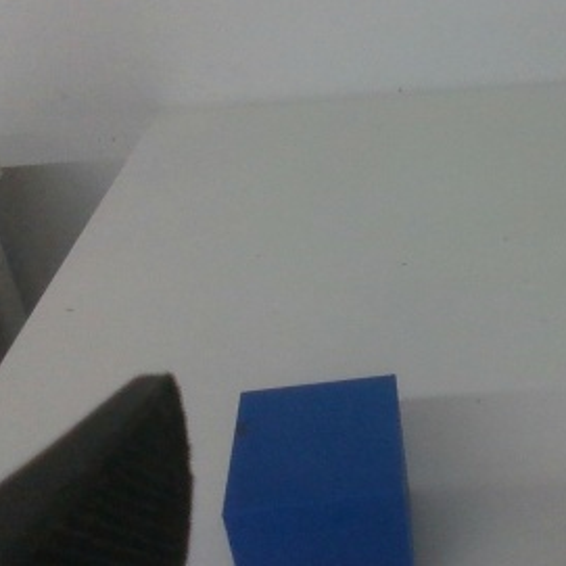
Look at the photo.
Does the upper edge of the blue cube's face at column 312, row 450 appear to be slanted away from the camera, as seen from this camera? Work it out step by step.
Normal (right, down, forward): (-0.14, -0.83, -0.54)
Result: Yes.
